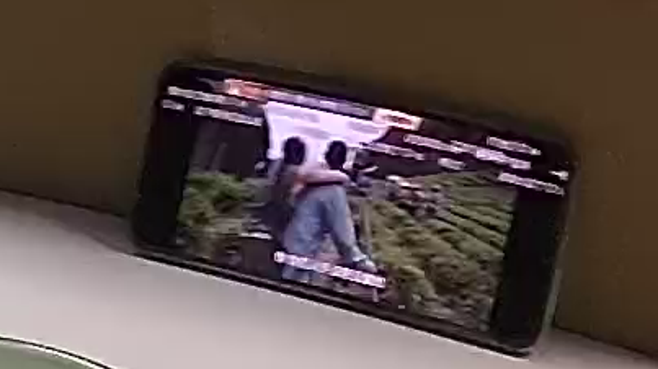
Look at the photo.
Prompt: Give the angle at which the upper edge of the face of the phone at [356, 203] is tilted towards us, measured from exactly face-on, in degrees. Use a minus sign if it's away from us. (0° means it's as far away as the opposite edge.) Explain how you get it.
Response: Normal (right, down, forward): [-0.23, -0.17, -0.96]
Result: -10

